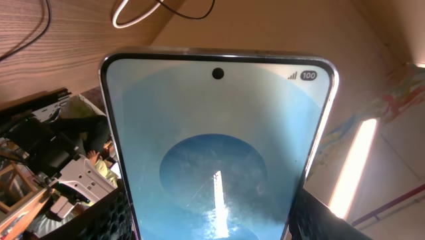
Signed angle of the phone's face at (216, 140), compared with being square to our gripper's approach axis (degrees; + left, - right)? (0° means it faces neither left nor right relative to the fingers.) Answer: 0
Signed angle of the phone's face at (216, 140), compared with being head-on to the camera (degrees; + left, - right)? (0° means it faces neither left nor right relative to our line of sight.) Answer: -1
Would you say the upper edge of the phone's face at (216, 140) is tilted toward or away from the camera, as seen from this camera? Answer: Toward
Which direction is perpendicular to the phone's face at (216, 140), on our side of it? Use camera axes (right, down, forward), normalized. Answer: x=0.00, y=0.43, z=-0.91
